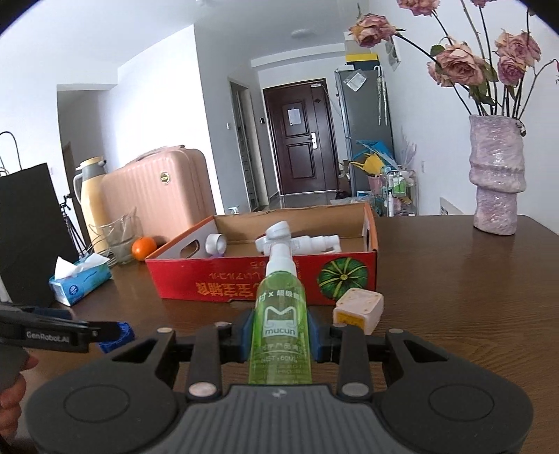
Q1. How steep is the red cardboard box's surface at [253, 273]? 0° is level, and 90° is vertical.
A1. 87 deg

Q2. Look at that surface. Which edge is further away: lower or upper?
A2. the lower edge

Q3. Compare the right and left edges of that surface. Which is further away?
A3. the left edge

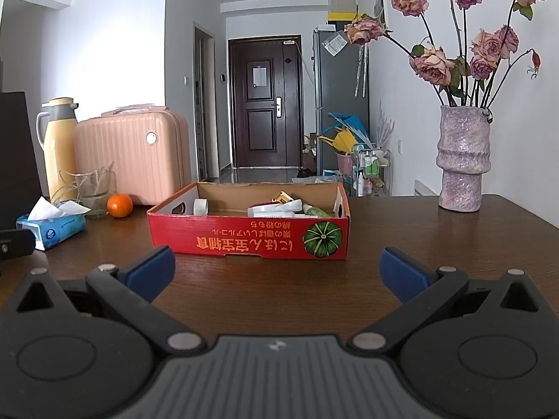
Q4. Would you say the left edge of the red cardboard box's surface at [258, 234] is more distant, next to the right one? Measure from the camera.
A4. yes

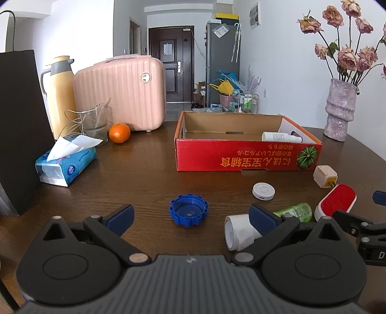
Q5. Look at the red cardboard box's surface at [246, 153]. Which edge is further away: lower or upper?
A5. the lower edge

